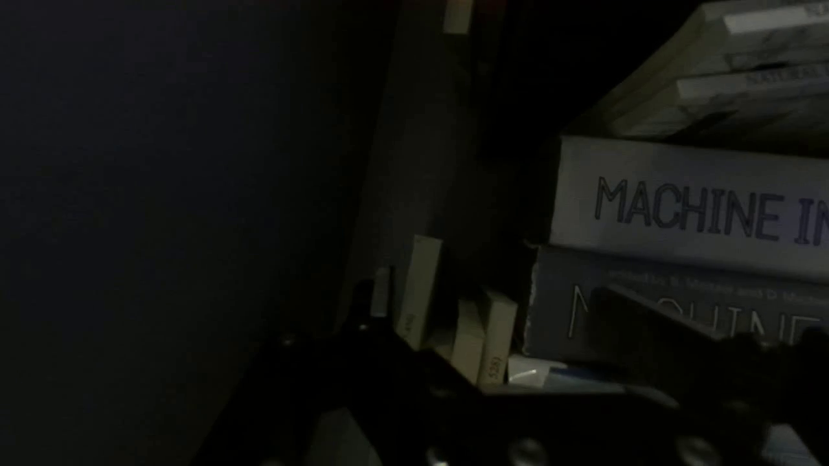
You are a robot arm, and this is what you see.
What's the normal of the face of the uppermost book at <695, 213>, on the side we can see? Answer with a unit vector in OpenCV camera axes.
(-0.08, -0.08, -0.99)
